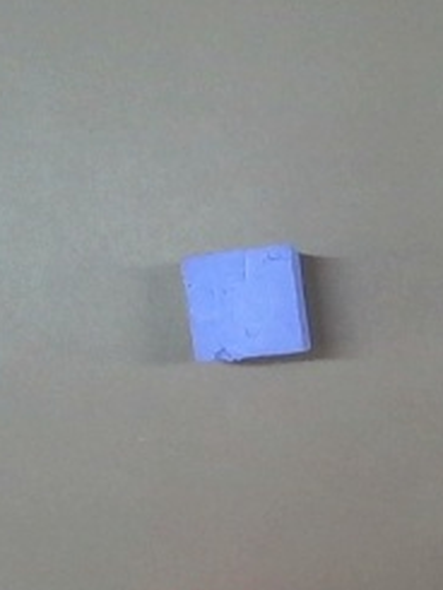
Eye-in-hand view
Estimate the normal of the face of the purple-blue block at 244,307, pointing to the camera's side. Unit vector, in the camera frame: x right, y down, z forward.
x=-0.15, y=-0.01, z=-0.99
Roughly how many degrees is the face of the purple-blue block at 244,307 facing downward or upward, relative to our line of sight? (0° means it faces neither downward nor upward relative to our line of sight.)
0 deg
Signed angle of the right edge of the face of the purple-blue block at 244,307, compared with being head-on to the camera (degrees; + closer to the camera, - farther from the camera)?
8
